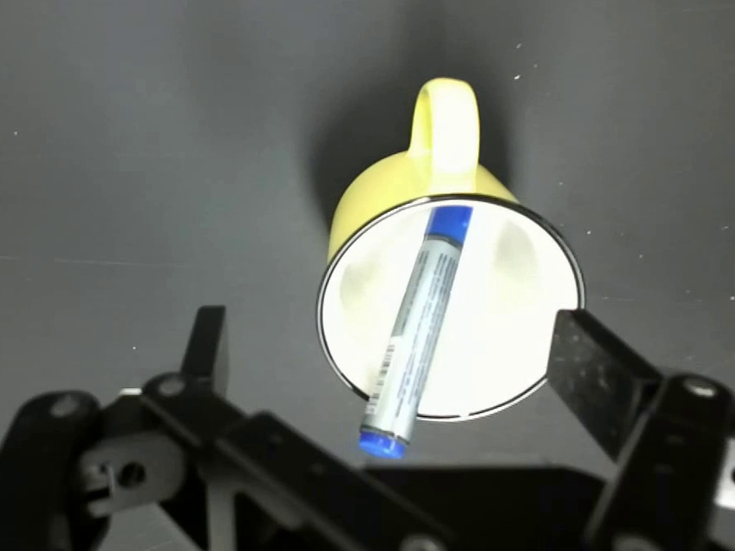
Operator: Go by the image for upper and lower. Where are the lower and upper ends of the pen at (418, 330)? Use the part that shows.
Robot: (378, 457) and (458, 204)
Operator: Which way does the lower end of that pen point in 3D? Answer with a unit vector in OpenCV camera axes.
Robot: (-0.31, 0.94, -0.11)
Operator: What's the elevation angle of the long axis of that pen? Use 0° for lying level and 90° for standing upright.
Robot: 31°.
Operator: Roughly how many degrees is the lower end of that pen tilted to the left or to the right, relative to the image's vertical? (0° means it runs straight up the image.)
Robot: 18° to the left.
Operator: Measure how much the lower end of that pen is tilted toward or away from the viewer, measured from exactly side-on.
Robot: 3° toward the viewer.
